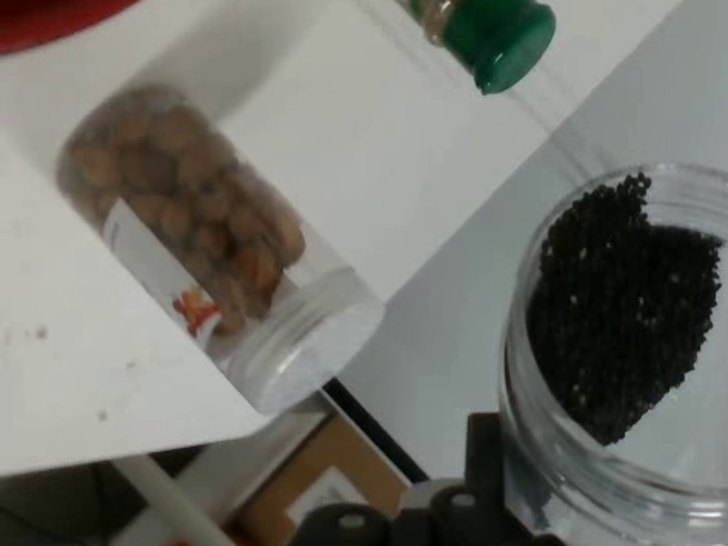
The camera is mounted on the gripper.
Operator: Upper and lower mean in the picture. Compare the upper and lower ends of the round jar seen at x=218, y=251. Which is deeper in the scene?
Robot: Upper.
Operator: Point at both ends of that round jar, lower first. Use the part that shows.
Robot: x=331, y=376 and x=93, y=113
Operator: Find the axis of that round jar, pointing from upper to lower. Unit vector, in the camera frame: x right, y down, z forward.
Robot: (0.65, 0.71, -0.29)
